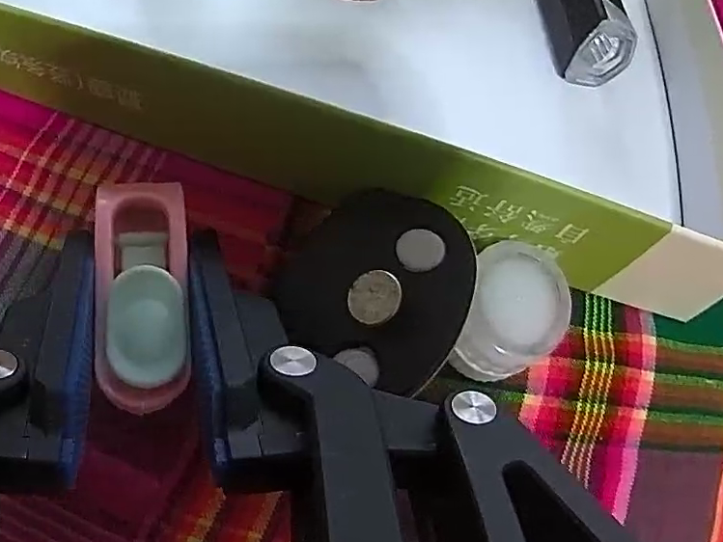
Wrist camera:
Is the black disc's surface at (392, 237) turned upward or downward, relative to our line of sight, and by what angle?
Upward by 25°
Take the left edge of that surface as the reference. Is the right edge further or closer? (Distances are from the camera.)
Closer
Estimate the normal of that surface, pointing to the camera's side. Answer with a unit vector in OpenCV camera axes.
(-0.19, -0.37, -0.91)
